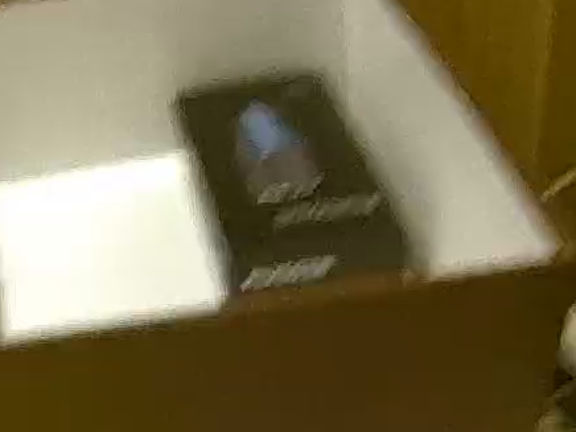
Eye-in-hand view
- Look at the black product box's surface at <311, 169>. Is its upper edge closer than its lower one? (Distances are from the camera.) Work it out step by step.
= Normal (right, down, forward): [-0.05, -0.76, -0.65]
Result: No.
